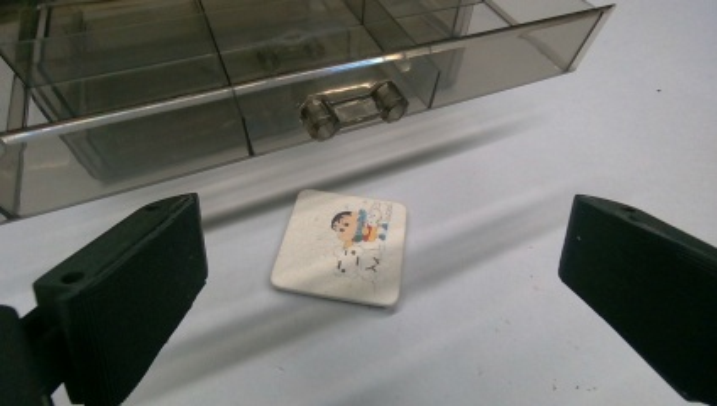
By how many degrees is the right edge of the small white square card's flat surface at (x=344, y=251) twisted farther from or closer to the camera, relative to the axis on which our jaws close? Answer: 0 degrees
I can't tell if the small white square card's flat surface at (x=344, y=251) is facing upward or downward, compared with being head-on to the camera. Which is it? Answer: Upward
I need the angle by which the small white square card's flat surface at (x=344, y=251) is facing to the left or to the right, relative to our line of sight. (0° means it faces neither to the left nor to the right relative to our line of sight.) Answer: To the left by 2 degrees
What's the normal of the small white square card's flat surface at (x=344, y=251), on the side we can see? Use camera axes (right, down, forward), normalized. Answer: [0.01, -0.61, -0.79]
